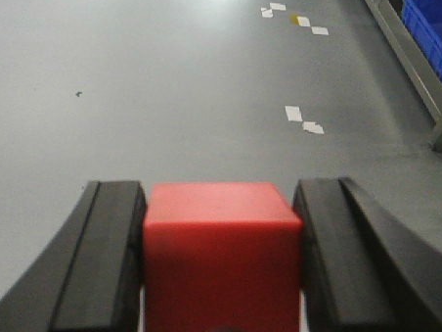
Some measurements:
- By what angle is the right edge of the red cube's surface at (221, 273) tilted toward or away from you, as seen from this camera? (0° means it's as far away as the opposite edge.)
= 1° away from me
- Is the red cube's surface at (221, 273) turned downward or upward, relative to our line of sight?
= downward
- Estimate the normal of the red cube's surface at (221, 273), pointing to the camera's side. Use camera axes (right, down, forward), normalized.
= x=0.01, y=0.31, z=-0.95
